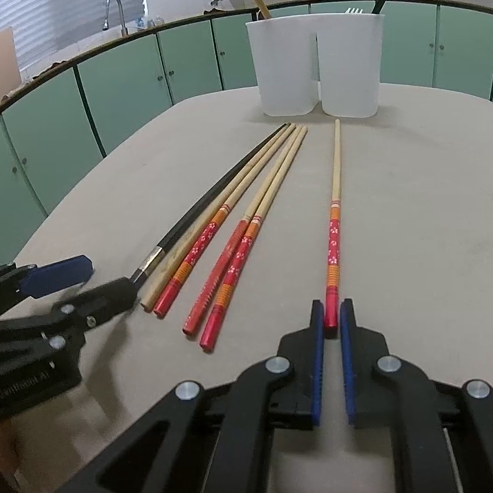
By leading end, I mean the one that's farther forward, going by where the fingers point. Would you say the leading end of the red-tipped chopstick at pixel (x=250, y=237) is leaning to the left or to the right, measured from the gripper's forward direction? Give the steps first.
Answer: Ends: upper (x=306, y=127); lower (x=202, y=350)
Axis, lower to upper (right, down, forward): x=0.33, y=-0.71, z=0.62
Fingers: x=0.27, y=-0.28, z=0.92
Result: Right.
